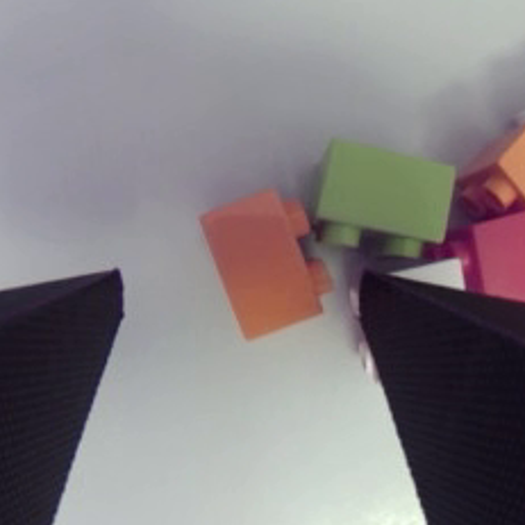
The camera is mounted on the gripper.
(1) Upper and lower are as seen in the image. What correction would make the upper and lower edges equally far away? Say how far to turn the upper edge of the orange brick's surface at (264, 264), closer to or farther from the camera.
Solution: Turn it 1° closer to the camera.
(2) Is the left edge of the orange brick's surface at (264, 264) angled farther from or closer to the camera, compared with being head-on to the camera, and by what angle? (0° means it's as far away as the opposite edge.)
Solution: 1° farther from the camera.
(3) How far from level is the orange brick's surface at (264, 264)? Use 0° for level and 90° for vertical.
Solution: 2°.
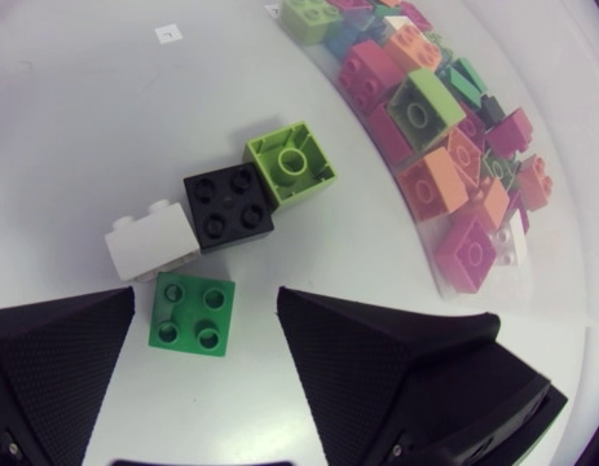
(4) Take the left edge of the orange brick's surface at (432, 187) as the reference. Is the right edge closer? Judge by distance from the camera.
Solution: Yes.
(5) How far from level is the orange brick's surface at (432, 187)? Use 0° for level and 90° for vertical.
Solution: 85°.
